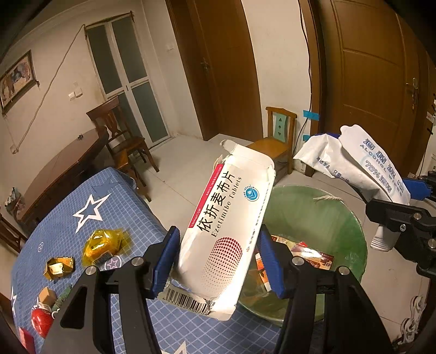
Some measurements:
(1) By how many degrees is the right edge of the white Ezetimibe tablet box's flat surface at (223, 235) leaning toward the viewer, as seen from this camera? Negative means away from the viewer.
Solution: -15
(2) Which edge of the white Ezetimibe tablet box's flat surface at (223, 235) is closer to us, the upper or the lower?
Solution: Lower
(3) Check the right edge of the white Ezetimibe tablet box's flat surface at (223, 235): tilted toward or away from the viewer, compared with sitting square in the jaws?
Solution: Away
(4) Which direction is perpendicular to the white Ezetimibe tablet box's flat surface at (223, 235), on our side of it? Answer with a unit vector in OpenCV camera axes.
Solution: [0.22, -0.50, -0.84]
